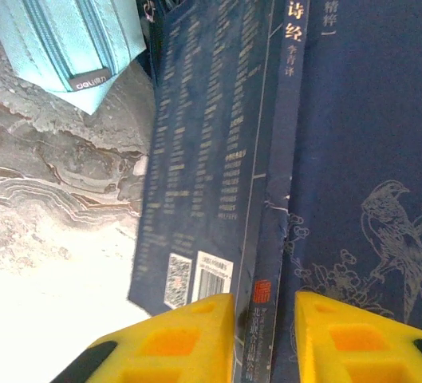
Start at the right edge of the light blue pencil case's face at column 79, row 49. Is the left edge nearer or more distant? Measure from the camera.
nearer

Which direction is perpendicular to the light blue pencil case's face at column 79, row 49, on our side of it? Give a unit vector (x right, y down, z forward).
x=0.50, y=0.37, z=-0.78

